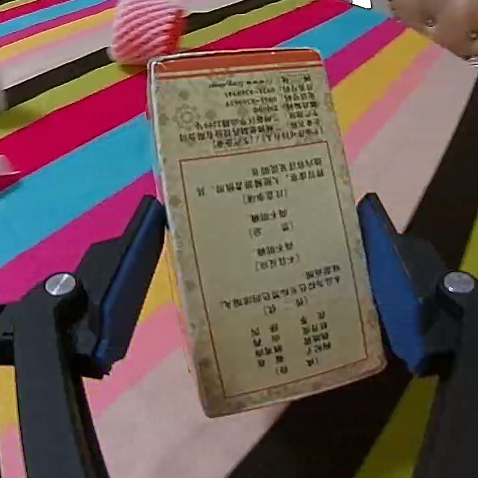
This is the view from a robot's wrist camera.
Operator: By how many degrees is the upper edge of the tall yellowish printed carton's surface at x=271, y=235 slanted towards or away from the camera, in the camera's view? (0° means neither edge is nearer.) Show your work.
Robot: Normal (right, down, forward): [0.20, 0.03, -0.98]
Result: Towards by 1°
